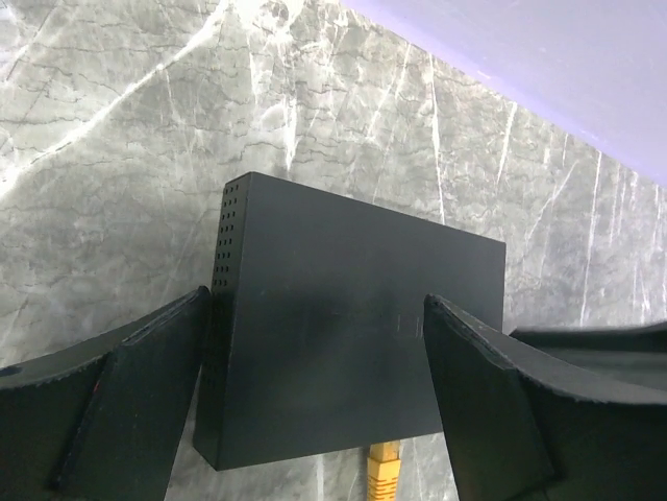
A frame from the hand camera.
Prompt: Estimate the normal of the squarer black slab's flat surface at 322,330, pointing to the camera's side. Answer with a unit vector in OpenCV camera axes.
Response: (0.60, -0.05, -0.80)

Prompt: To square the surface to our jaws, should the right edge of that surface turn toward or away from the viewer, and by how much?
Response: turn it 37° toward the viewer

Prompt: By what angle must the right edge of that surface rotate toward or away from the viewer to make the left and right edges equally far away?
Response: turn it 35° toward the viewer

